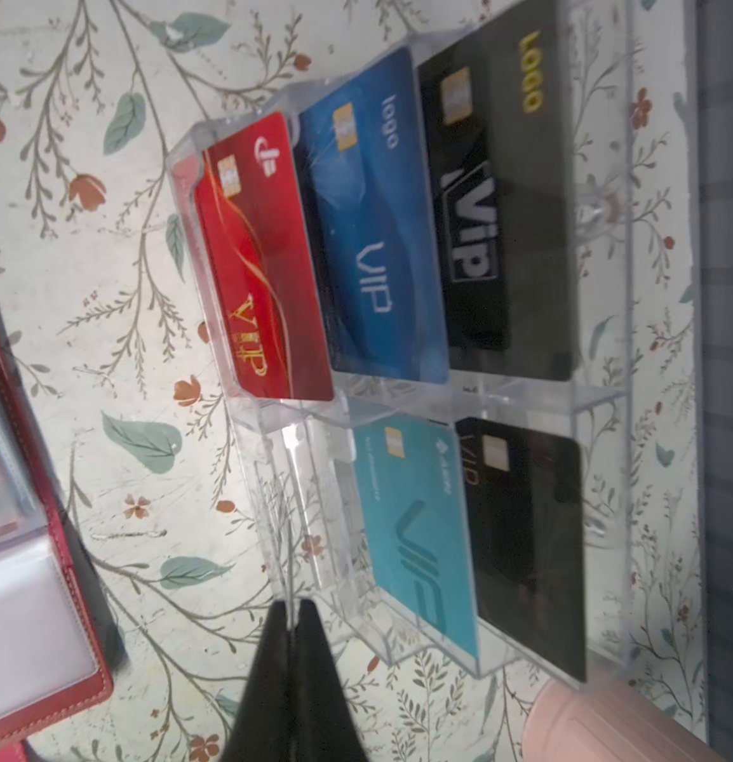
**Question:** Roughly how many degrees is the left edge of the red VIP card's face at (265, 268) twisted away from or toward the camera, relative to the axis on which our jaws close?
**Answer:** Away from the camera by 39°.

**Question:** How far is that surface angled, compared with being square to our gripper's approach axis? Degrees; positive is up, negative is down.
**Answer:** 1

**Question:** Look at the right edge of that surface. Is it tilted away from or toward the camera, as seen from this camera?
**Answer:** Toward the camera.

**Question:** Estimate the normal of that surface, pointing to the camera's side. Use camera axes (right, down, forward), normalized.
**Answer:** (-0.48, 0.33, -0.81)

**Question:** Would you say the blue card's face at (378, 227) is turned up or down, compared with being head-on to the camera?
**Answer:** Down.

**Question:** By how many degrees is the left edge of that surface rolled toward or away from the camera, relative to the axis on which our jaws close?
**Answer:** Away from the camera by 51°.

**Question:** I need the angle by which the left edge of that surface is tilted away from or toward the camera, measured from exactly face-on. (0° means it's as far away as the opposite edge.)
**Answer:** Away from the camera by 40°.

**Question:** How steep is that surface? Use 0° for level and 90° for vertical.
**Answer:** 73°.

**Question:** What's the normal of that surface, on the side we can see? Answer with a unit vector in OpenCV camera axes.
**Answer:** (-0.66, 0.33, -0.67)

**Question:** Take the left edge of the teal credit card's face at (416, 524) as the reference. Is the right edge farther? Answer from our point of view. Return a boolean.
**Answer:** False

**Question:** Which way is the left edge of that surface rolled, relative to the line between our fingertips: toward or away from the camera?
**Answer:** Away from the camera.

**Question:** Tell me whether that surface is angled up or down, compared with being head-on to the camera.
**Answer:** Down.

